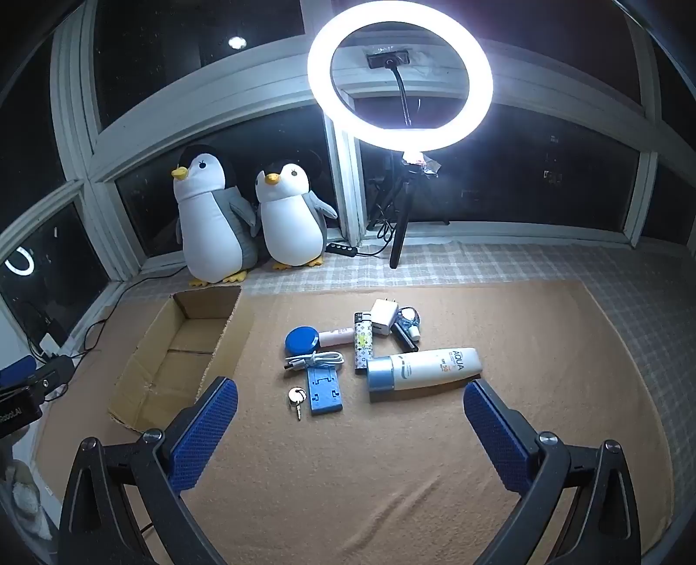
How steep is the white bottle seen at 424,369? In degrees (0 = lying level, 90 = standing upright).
2°.
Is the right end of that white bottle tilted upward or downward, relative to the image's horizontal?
Up.
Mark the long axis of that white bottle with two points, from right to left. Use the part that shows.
480,357 and 367,378
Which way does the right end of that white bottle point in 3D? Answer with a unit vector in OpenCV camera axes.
x=0.99, y=-0.12, z=0.03
